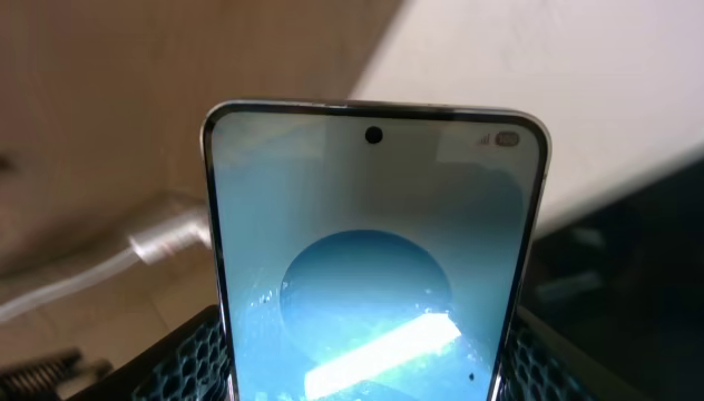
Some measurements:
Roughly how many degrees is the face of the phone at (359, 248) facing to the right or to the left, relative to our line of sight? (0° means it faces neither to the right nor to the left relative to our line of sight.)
To the left by 3 degrees
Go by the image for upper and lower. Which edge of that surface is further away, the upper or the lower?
The lower edge
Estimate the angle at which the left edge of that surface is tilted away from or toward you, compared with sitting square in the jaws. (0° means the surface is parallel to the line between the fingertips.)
Away from me by 3 degrees
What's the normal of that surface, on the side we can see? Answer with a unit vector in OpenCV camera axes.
(-0.07, 0.32, -0.94)
